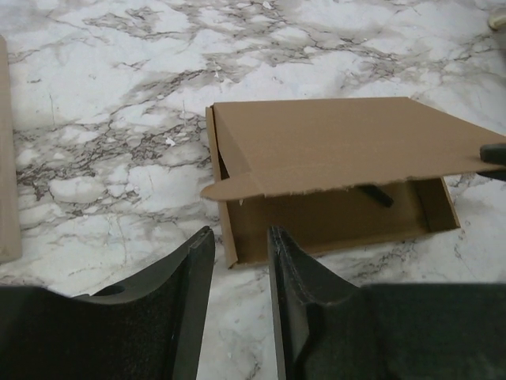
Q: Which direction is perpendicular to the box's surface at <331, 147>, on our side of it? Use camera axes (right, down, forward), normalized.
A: x=0.00, y=-0.88, z=-0.48
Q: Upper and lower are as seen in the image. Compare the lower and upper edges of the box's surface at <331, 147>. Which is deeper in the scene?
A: The upper edge
